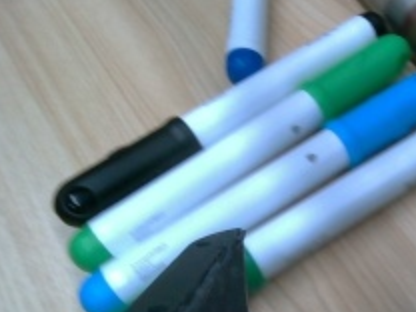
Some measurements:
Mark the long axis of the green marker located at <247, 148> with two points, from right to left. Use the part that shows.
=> <408, 45> and <73, 260>
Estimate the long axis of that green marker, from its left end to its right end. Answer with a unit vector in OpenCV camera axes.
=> (0.82, -0.55, 0.14)
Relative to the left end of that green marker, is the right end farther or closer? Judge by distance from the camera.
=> farther
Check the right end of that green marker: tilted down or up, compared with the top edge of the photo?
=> up
